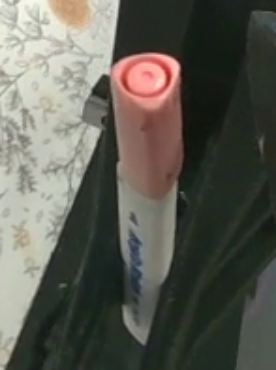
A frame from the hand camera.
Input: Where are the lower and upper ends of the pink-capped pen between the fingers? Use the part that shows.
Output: (144, 342) and (150, 53)
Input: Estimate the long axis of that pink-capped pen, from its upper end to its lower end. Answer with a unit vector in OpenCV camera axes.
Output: [-0.01, 0.52, 0.86]
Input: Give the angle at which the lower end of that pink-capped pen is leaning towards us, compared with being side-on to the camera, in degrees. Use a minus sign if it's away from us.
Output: -62
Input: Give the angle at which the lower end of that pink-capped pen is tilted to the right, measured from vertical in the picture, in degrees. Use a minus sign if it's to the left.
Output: -1
